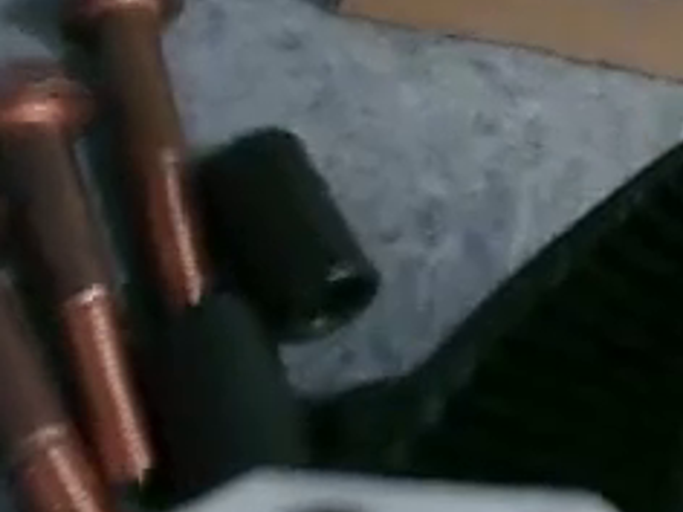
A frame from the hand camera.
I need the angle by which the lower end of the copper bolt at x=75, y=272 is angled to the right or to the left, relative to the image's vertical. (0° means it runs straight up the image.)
right by 14 degrees
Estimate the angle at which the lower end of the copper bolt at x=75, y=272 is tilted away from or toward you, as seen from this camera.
toward by 31 degrees
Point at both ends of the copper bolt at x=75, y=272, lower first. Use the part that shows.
x=130, y=485 and x=23, y=62
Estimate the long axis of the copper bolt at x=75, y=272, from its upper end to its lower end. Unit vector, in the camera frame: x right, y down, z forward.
(0.32, 0.83, -0.46)
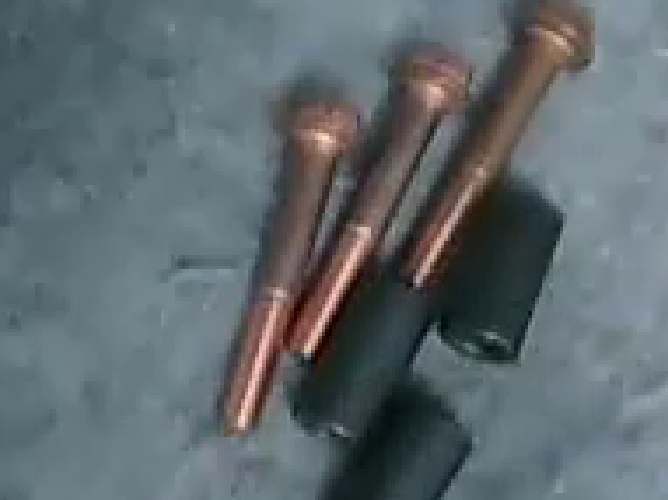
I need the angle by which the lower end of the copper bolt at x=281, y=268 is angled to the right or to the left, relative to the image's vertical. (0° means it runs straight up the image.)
left by 16 degrees
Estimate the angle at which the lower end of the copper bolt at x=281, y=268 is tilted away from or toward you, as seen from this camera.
toward by 15 degrees
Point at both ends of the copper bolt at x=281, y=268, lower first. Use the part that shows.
x=234, y=436 and x=328, y=99
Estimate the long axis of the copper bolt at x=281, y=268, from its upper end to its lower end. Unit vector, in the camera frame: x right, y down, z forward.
(-0.25, 0.93, -0.27)
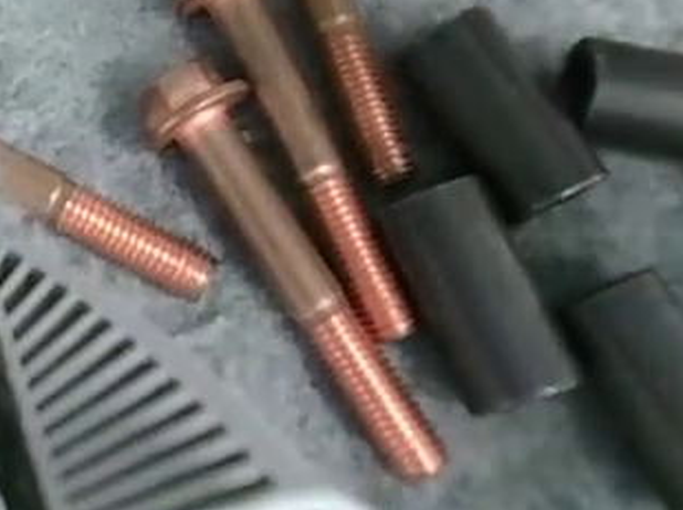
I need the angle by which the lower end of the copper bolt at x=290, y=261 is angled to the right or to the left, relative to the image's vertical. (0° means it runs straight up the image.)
right by 32 degrees
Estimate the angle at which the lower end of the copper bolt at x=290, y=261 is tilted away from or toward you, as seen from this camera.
0 degrees
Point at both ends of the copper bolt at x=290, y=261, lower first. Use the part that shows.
x=427, y=478 and x=170, y=71
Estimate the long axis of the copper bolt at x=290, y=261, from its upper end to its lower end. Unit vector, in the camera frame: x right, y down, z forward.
(0.52, 0.86, 0.02)
